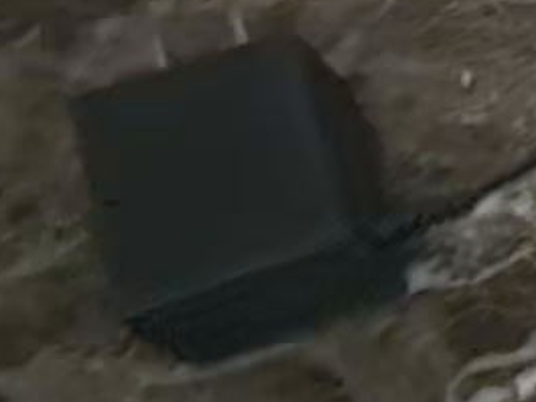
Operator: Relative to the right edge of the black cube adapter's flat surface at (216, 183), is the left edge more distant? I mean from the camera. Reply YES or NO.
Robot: YES
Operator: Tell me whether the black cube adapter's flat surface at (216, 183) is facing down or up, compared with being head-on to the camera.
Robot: up
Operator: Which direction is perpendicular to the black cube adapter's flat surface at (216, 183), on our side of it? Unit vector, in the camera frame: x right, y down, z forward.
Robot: (-0.43, -0.44, -0.79)
